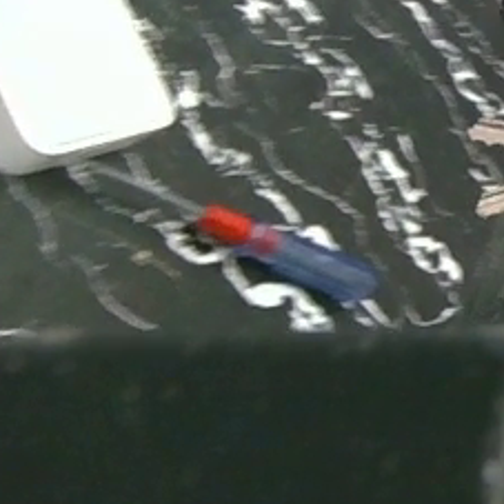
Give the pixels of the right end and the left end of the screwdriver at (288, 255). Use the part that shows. (374, 291) and (198, 216)
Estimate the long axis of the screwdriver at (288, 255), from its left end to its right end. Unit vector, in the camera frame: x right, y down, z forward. x=0.78, y=0.37, z=0.51
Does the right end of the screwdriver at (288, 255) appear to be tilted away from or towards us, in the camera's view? Away from us.
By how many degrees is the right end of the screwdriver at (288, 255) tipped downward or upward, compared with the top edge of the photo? 23° downward.
